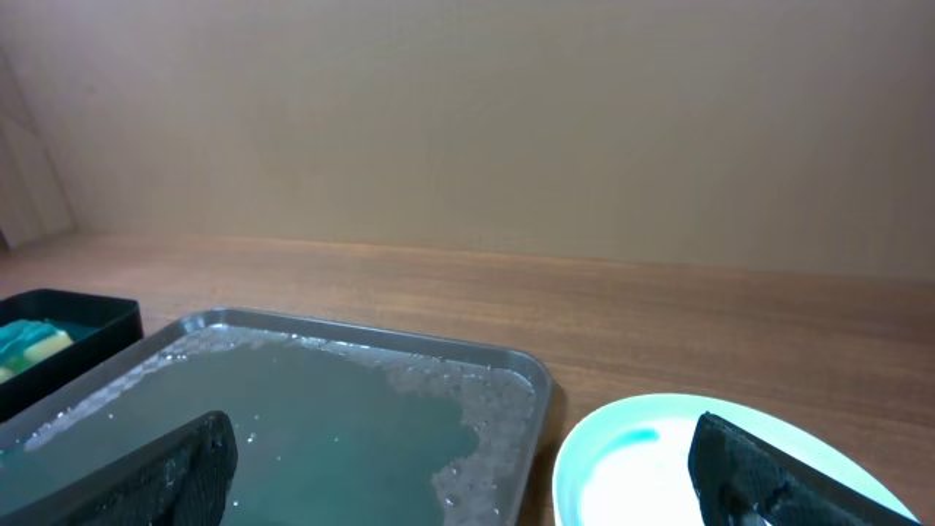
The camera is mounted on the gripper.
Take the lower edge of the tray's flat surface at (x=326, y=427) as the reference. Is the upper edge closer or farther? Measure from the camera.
farther
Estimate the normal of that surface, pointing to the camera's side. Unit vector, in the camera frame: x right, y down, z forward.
(-0.06, -0.91, -0.41)
